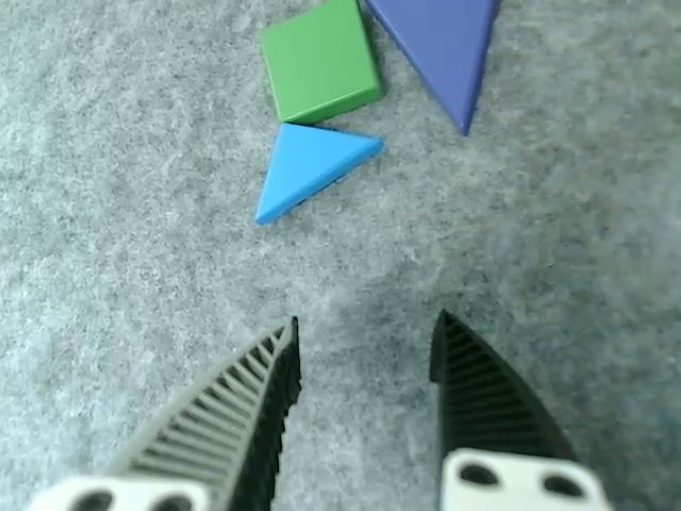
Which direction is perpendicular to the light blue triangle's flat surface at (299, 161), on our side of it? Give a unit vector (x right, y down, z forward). (-0.28, -0.20, -0.94)
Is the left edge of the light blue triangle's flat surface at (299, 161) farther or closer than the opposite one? Farther.
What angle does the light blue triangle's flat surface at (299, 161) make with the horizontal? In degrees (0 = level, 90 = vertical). 3 deg.
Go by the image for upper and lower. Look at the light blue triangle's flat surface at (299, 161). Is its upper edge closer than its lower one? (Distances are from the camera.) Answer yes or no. No.
